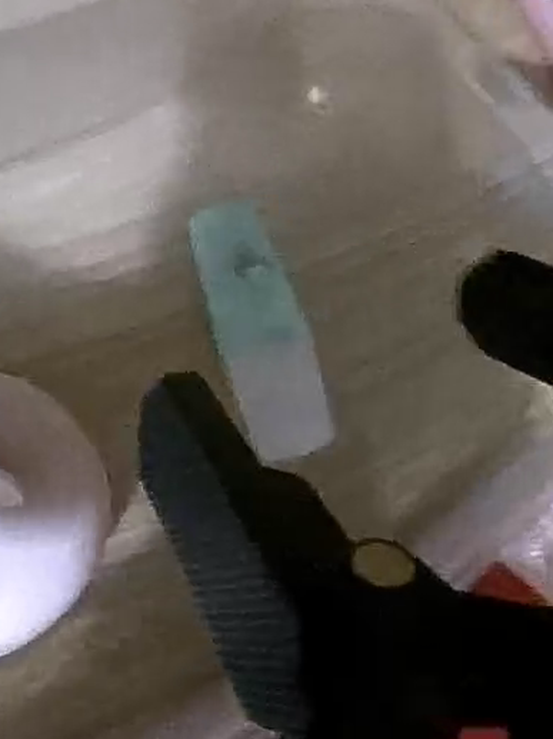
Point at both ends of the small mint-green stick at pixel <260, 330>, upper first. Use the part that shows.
<214, 203> and <301, 458>
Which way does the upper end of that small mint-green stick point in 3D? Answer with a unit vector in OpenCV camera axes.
x=-0.33, y=-0.91, z=0.24
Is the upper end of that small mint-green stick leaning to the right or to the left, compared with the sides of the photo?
to the left
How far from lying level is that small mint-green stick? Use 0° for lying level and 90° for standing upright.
2 degrees
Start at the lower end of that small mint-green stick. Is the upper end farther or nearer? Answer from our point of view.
farther
